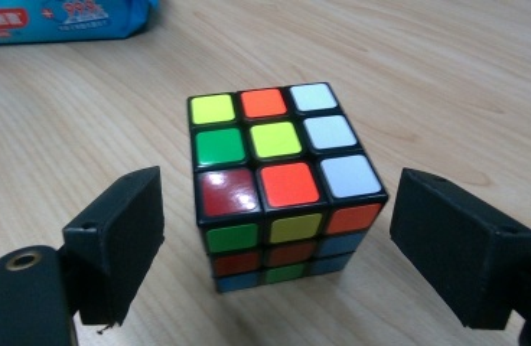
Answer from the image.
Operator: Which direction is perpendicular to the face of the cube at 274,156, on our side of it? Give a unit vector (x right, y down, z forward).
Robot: [0.05, -0.59, -0.80]
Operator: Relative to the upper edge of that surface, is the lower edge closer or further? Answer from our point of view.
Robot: closer
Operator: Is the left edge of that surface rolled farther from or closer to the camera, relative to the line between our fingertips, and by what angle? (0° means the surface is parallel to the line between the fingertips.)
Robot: farther by 1 degree
